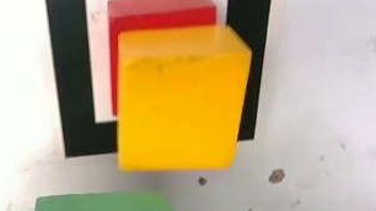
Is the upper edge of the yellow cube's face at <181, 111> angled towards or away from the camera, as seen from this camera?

Towards.

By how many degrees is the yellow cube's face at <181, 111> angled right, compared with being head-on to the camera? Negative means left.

8

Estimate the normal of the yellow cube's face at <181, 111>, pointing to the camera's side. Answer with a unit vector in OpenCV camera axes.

[0.14, 0.34, -0.93]

